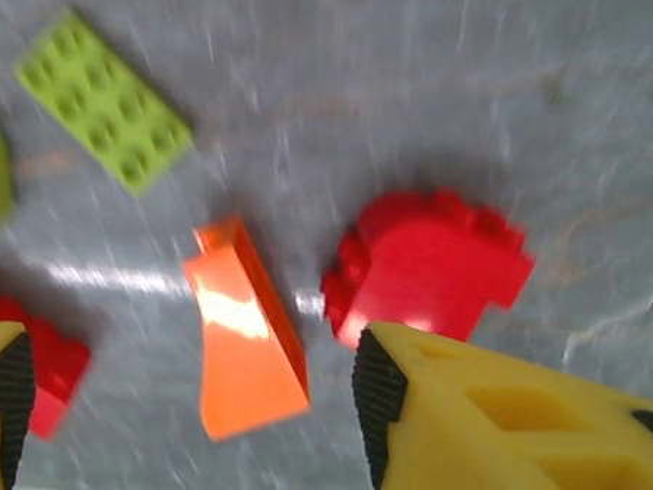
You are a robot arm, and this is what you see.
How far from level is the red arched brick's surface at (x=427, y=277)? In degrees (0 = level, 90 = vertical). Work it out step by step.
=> Normal (right, down, forward): [0.06, 0.37, -0.93]
Up: [0.08, 0.37, -0.93]
Result: 1 degree
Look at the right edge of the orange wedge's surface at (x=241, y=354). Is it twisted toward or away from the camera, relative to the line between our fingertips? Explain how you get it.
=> Normal (right, down, forward): [0.07, 0.36, -0.93]
Line between the fingertips: [0.97, -0.02, 0.22]
Result: Toward the camera
